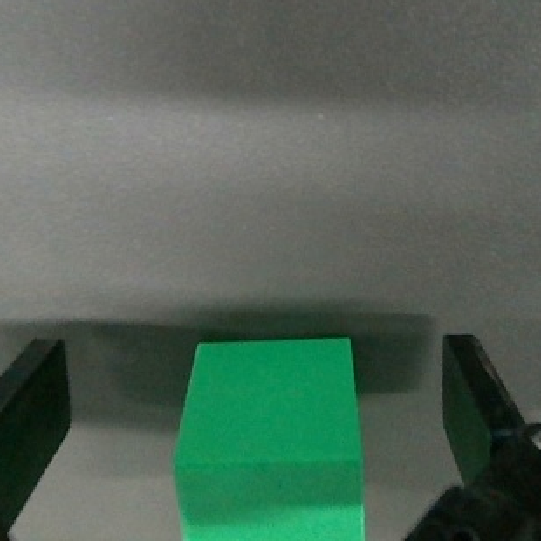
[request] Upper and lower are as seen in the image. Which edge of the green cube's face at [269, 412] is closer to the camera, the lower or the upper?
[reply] lower
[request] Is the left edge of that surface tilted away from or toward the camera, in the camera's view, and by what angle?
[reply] 6 deg away
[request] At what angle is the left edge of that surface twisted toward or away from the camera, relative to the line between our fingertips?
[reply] 2 deg away
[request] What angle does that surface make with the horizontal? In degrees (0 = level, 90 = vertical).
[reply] 85 deg
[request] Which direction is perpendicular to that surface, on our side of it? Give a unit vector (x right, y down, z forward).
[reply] (-0.07, -0.81, -0.58)
